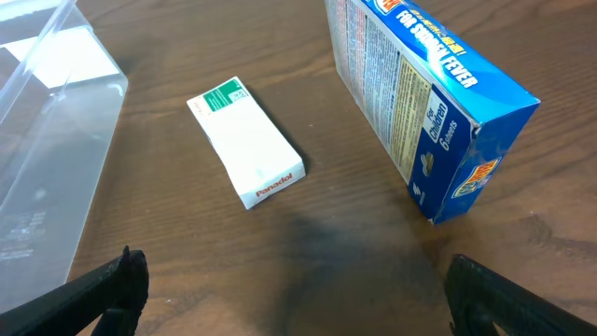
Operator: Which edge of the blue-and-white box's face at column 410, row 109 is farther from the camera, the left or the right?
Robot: Left
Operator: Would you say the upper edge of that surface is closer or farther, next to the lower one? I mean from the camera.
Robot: Closer
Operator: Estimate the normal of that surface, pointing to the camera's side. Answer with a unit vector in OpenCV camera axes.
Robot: [-0.93, 0.36, -0.01]
